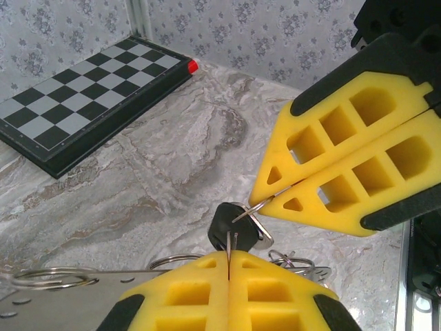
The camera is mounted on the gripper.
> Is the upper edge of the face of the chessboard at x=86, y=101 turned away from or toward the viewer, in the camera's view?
Away from the viewer
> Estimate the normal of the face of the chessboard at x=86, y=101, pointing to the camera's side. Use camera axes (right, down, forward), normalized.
[0.05, -0.63, -0.78]
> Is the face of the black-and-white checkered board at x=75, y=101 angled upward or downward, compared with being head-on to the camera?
Upward
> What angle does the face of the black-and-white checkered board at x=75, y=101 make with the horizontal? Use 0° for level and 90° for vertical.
0°
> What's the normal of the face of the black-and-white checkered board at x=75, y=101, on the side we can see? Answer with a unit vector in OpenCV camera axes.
[0.05, -0.63, -0.78]
